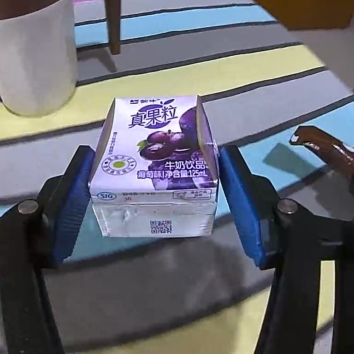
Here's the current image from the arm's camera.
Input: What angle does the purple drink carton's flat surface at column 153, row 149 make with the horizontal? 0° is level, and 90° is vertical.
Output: 15°.
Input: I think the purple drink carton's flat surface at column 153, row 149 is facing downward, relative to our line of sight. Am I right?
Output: No.
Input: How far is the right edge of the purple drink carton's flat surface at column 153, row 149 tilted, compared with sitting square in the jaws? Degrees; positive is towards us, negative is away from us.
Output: 3
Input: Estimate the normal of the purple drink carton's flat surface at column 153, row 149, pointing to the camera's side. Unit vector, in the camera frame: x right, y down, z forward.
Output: (0.00, -0.68, -0.74)
